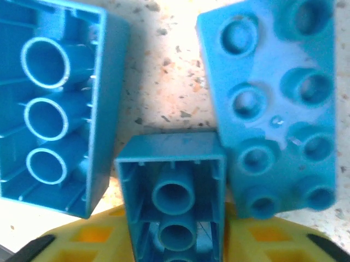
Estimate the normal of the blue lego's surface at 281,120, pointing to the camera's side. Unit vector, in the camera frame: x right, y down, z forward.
[-0.10, 0.29, -0.95]
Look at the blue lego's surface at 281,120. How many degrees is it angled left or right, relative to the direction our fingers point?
left by 5 deg
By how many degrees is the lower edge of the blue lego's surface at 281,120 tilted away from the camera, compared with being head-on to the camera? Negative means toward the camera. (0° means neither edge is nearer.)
15
